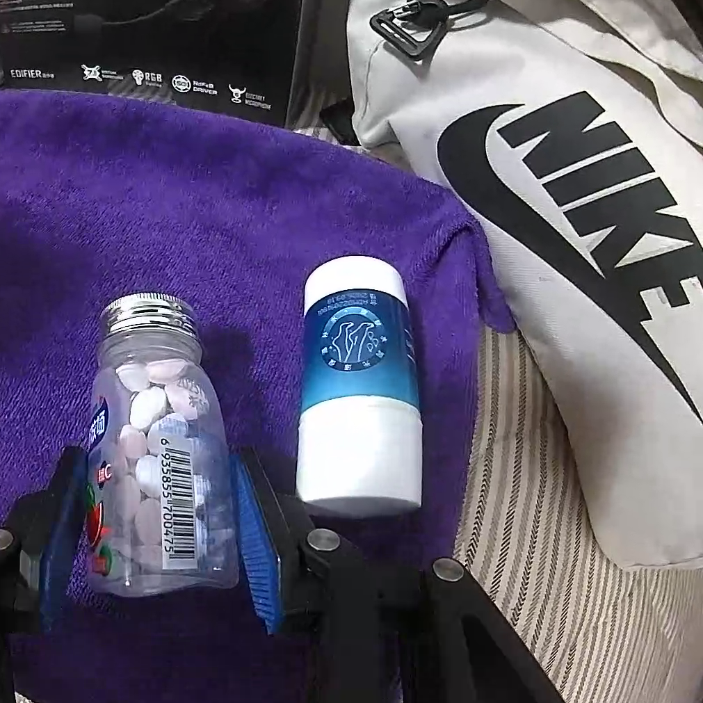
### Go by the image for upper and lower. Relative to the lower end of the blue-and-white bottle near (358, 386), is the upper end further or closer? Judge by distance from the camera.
Further

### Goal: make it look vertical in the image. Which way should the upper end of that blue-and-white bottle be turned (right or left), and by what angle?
Turn it right by 2 degrees

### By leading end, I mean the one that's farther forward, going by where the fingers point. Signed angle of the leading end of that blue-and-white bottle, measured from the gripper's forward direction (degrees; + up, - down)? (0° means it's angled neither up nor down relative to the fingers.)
46

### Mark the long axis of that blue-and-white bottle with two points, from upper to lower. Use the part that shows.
(348, 255) and (356, 517)

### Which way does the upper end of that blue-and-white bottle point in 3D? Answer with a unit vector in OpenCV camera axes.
(-0.04, -0.86, 0.50)

